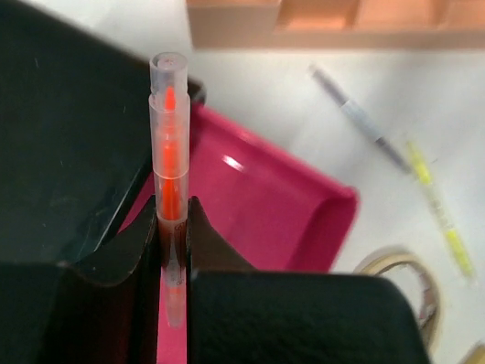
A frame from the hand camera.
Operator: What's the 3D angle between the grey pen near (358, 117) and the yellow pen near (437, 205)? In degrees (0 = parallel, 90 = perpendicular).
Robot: 20 degrees
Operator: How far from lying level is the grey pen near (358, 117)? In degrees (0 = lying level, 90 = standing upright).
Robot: 0 degrees
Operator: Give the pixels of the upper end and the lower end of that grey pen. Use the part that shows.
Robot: (310, 66) and (409, 172)
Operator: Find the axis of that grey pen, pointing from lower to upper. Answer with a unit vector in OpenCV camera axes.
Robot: (-0.63, -0.77, 0.04)
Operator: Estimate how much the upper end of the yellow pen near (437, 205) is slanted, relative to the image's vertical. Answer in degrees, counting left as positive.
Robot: 25
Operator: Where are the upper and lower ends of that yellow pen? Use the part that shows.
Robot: (408, 141) and (470, 278)
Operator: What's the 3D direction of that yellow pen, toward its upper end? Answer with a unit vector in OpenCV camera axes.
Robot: (-0.33, -0.94, 0.09)
